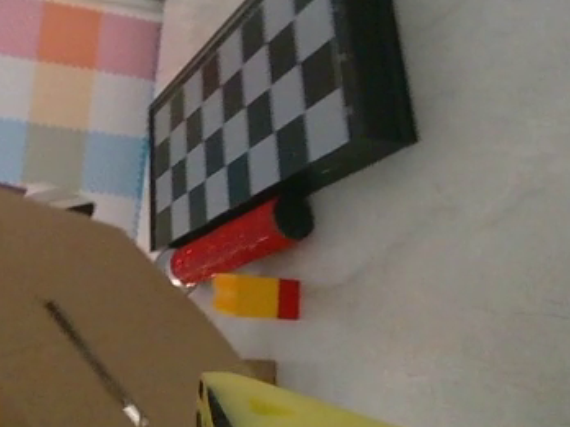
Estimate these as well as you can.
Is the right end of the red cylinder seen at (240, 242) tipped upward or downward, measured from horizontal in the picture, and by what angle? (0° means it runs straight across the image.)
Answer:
Upward by 23 deg
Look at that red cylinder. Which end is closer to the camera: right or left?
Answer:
The right end
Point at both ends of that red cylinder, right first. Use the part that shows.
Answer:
(312, 212) and (171, 271)
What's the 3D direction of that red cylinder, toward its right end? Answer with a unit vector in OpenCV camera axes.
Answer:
x=0.60, y=-0.28, z=-0.75
